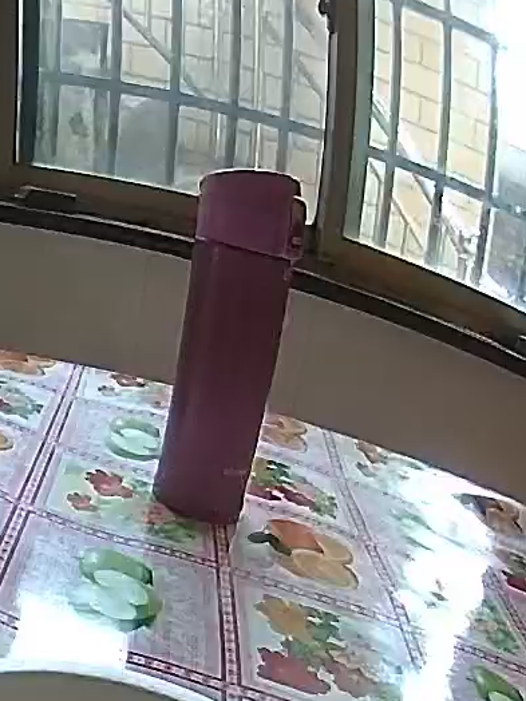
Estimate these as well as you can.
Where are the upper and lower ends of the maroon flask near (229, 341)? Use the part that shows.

(252, 164) and (192, 518)

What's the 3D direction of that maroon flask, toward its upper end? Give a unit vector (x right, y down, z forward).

[0.24, -0.96, -0.17]

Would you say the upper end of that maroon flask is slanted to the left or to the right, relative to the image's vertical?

to the right

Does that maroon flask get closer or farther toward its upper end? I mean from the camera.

closer

